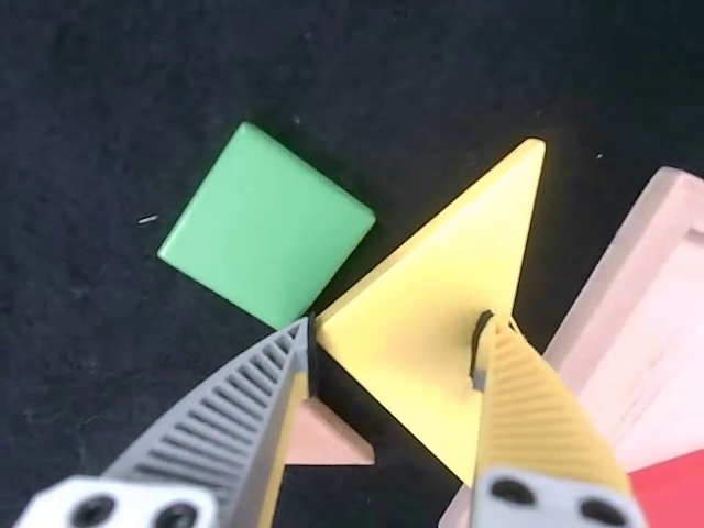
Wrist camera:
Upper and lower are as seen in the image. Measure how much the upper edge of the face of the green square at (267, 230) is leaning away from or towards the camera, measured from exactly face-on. 18 degrees towards the camera.
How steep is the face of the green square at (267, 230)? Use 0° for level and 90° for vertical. 1 degree.
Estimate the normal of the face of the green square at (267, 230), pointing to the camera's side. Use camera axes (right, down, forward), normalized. [0.05, 0.37, -0.93]
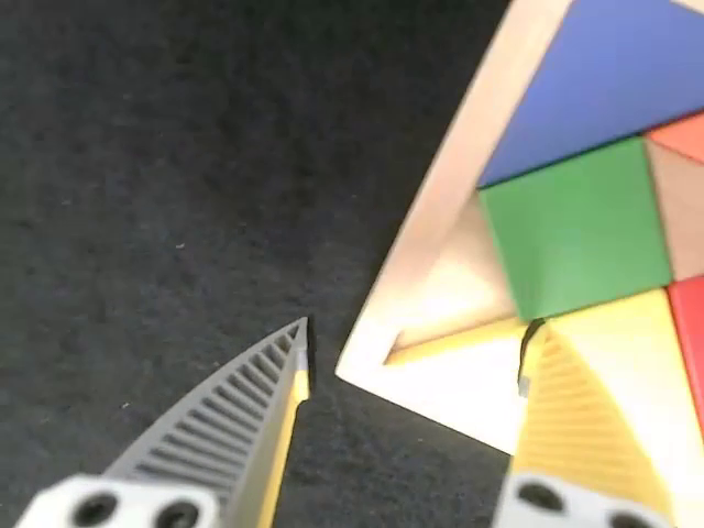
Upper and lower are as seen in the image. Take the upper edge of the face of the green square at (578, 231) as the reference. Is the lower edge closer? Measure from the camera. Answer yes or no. No.
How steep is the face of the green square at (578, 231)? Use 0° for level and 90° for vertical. 1 degree.
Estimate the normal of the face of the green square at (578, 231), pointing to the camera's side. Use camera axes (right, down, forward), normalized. [-0.13, 0.31, -0.94]
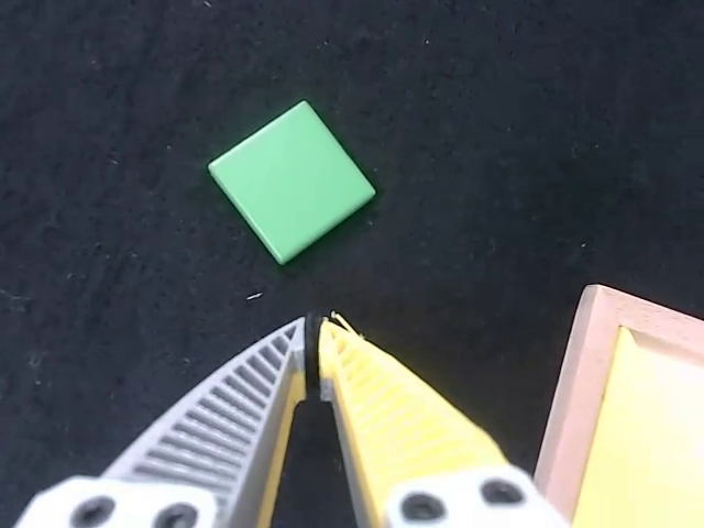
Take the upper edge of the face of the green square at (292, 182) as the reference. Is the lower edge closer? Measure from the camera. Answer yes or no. Yes.
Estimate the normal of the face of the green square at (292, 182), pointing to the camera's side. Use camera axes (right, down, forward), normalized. [0.13, -0.10, -0.99]
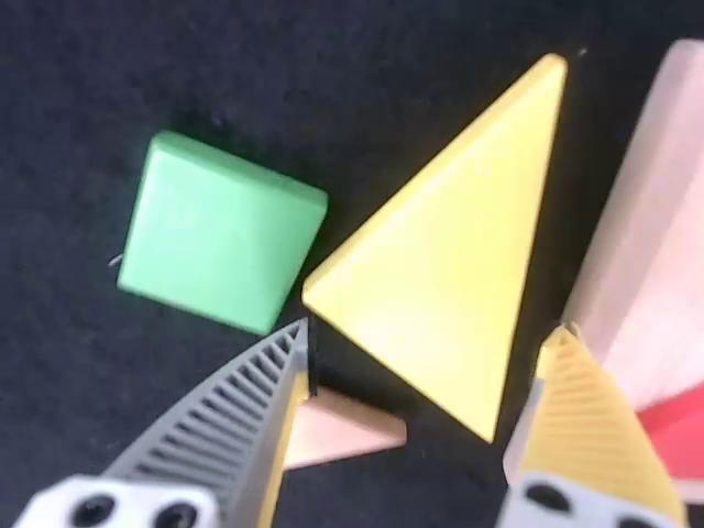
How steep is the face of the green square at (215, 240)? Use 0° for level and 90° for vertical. 0 degrees.
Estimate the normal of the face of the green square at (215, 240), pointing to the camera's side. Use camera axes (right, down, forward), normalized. [0.03, 0.53, -0.84]
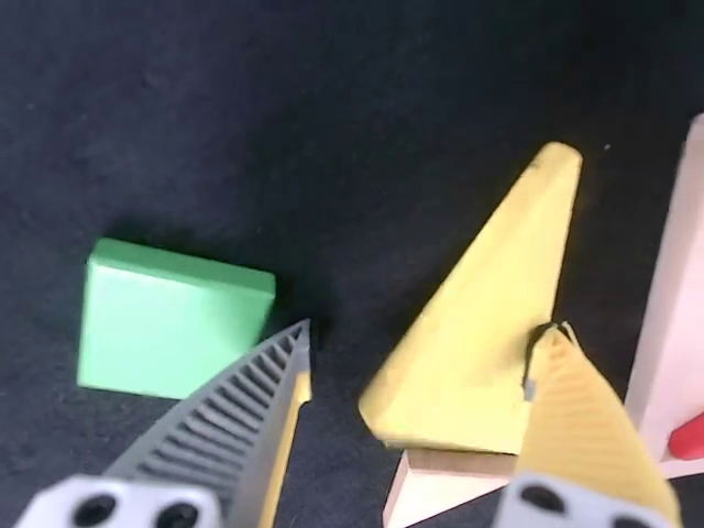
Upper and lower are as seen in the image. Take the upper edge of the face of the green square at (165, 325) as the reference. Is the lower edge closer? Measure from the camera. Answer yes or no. No.
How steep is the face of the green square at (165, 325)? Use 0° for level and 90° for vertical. 1 degree.
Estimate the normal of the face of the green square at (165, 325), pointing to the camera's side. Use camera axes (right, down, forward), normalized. [0.15, 0.59, -0.79]
